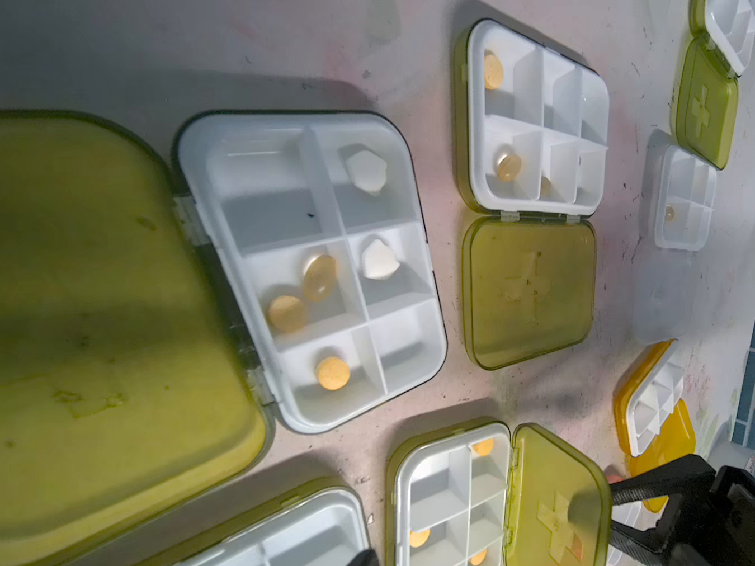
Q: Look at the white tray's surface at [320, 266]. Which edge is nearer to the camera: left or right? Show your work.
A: Normal (right, down, forward): [0.34, 0.14, -0.93]
Result: Left.
